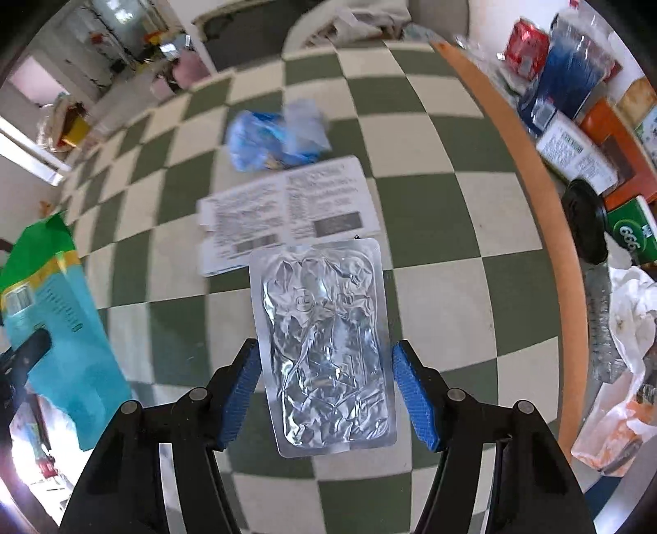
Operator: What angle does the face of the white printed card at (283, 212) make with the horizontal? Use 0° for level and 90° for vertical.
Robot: 1°
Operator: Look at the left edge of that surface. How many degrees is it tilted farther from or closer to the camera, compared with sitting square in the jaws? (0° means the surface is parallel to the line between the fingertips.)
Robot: farther by 8°
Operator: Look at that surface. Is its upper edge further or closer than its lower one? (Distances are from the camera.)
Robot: further
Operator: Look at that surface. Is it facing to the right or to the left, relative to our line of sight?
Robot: left
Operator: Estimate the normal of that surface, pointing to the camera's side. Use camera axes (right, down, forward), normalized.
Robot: x=-0.13, y=-0.24, z=-0.96
